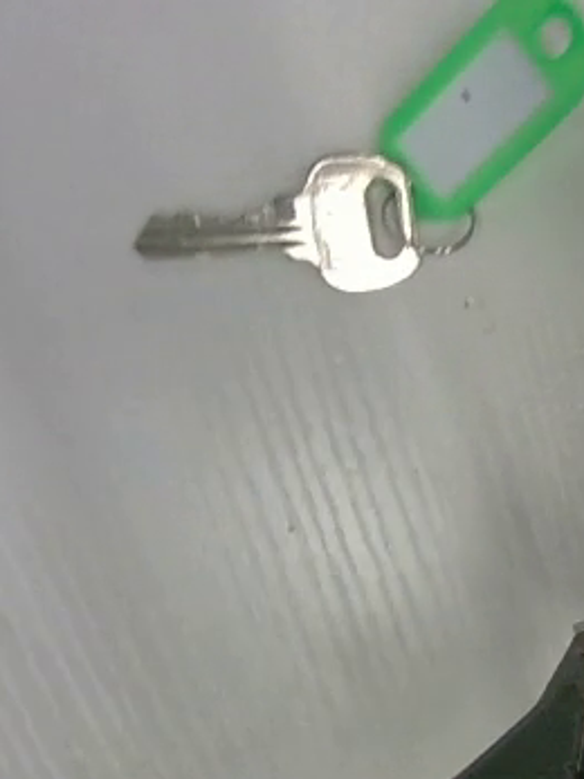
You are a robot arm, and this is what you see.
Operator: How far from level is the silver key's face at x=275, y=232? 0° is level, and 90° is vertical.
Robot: 1 degree
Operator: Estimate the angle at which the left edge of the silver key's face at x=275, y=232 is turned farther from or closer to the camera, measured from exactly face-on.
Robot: 15 degrees farther
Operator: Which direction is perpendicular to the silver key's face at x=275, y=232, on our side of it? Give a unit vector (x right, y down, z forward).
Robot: [-0.25, 0.01, -0.97]
